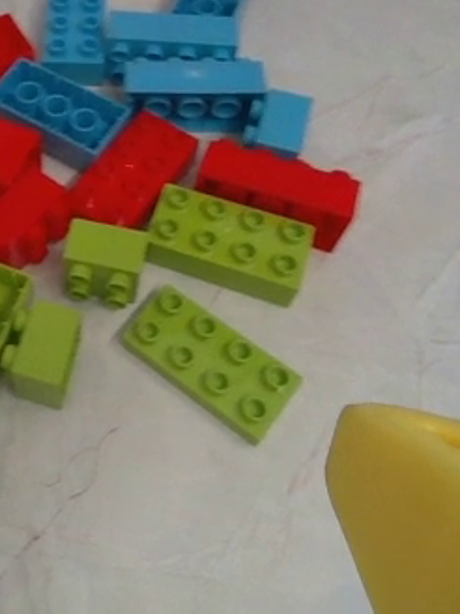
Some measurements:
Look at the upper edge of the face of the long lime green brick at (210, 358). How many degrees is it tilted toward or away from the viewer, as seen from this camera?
18° away from the viewer

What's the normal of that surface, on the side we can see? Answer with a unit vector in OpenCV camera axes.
x=0.17, y=-0.37, z=-0.91

